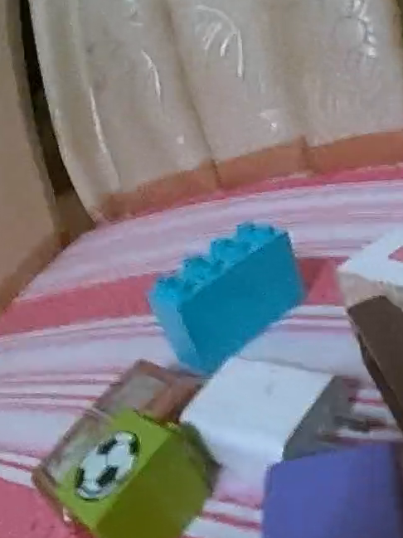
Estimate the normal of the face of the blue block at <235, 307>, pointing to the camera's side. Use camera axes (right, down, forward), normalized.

(0.47, 0.13, -0.87)

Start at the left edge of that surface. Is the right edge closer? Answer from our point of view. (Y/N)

N

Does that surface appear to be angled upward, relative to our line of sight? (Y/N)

N

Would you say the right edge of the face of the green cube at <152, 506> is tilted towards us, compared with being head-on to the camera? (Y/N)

N

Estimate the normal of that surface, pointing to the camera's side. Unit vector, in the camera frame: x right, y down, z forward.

(0.55, 0.08, -0.83)

